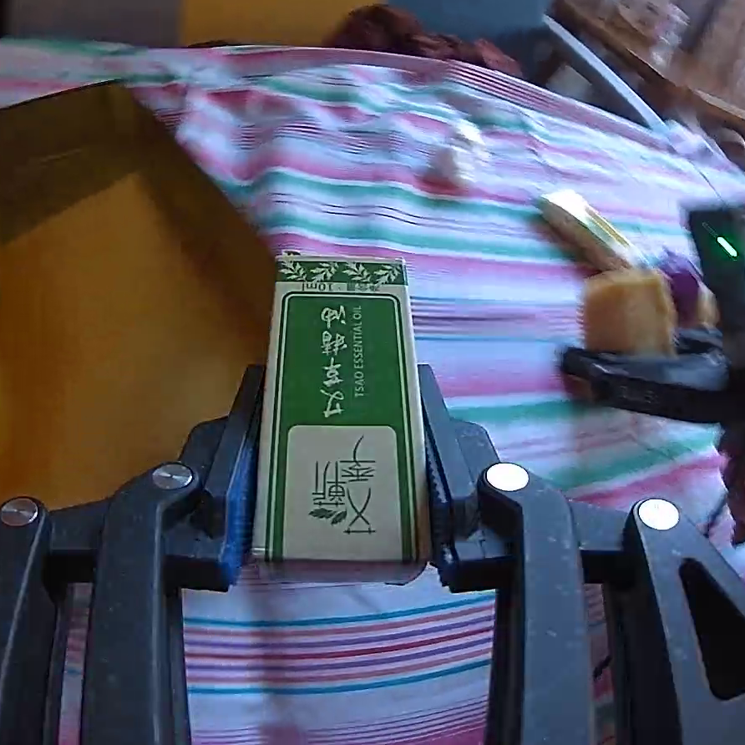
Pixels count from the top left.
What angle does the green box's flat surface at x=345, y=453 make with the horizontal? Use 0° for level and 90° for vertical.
13°.
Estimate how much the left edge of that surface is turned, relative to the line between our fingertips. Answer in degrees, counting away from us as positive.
1
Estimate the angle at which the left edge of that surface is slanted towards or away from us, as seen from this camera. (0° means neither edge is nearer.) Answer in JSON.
{"direction": "none", "degrees": 0}
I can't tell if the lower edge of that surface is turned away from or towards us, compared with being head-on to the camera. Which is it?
Towards.
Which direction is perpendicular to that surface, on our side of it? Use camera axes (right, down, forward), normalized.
x=0.04, y=-0.55, z=-0.83
